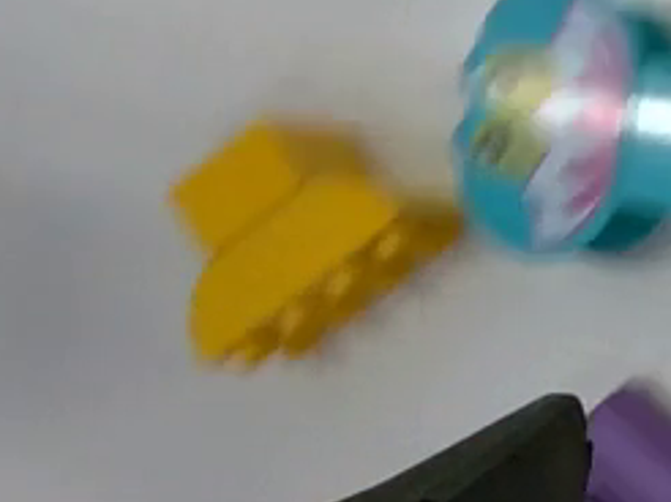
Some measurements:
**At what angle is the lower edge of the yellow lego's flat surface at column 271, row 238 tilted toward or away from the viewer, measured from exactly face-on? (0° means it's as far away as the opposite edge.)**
2 degrees away from the viewer

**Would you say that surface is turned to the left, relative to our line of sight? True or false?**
true

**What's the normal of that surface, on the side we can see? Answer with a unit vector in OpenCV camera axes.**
[-0.57, 0.03, -0.82]

